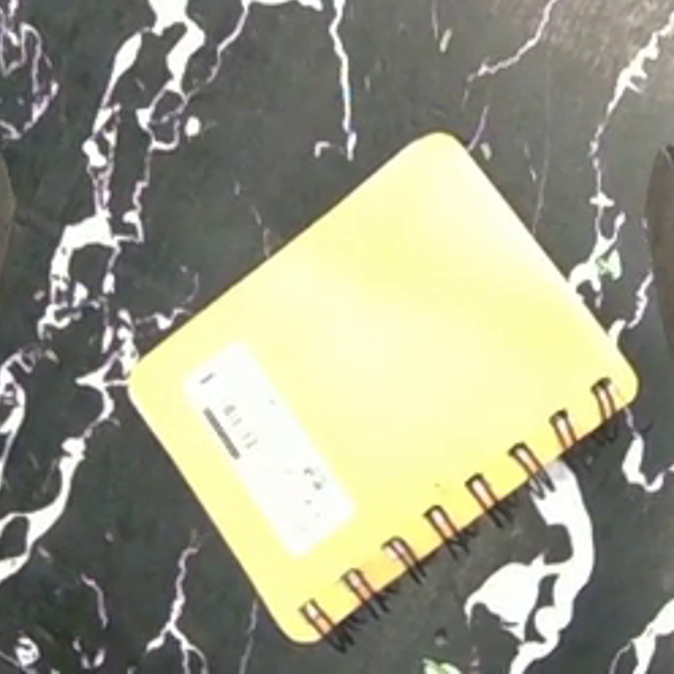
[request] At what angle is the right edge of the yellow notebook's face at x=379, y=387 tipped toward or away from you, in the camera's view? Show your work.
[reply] Normal (right, down, forward): x=-0.22, y=0.06, z=-0.97
Result: 11 deg toward me.
